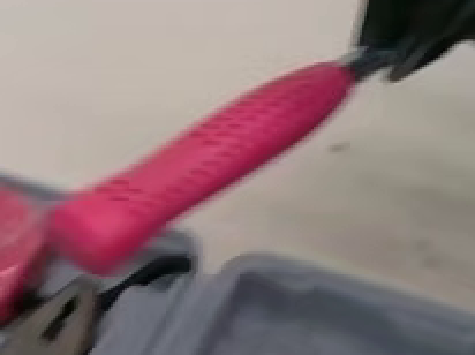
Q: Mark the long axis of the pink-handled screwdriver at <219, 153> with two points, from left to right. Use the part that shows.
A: <59, 255> and <387, 48>
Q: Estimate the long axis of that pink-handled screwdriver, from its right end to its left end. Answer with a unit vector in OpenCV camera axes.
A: (-0.73, 0.46, -0.51)
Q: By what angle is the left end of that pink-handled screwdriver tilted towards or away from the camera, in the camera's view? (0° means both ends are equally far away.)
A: Towards by 32 degrees.
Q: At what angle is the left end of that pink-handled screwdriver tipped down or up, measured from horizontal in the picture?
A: Down by 32 degrees.
